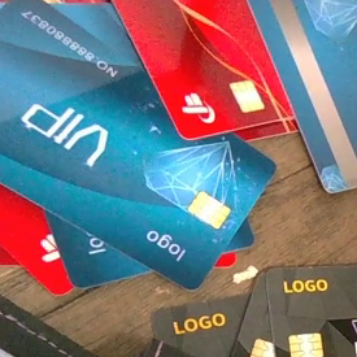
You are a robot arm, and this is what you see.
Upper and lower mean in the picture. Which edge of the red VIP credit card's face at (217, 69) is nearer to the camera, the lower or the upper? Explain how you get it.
Normal (right, down, forward): [0.10, -0.41, -0.91]
Result: lower
